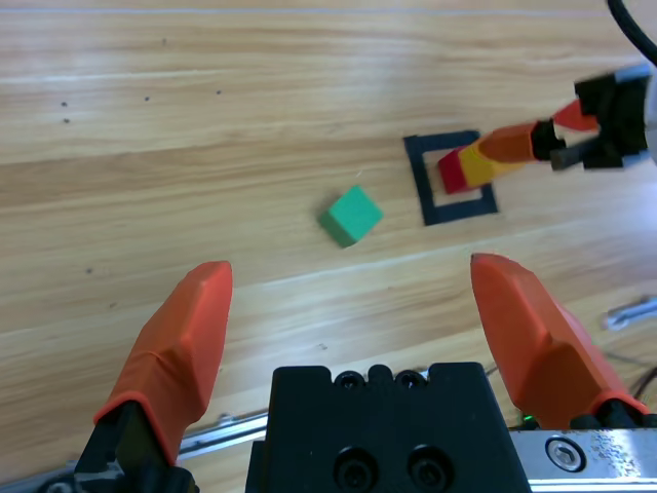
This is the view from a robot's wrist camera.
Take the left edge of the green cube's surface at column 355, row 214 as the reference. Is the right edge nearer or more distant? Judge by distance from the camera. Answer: more distant
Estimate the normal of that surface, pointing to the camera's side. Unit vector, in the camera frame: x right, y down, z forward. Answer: x=0.25, y=-0.16, z=-0.95
